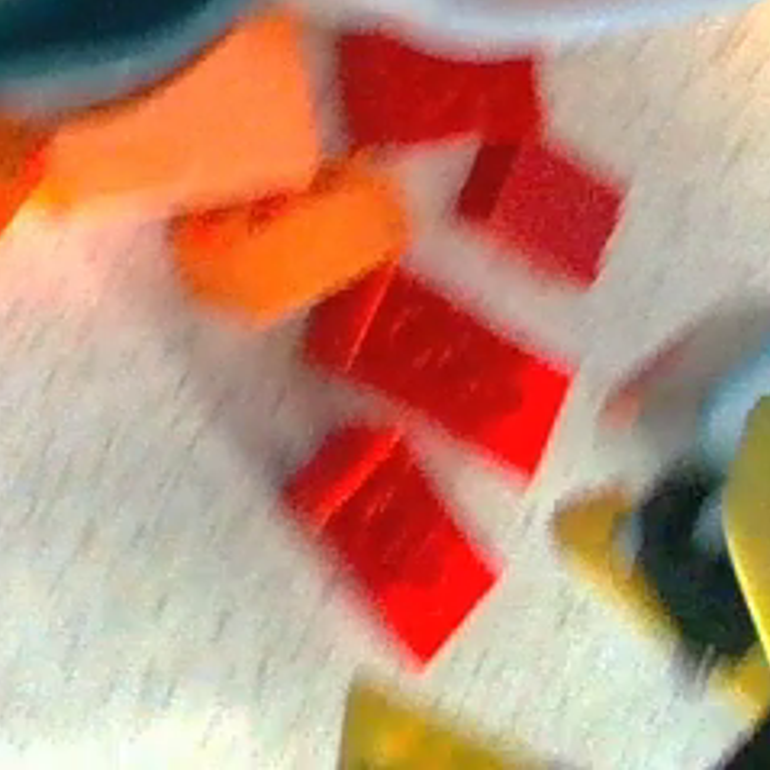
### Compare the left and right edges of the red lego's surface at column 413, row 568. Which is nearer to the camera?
Left.

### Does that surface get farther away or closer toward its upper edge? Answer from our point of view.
Closer.

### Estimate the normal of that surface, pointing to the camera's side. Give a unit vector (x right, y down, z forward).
x=0.53, y=0.14, z=-0.84

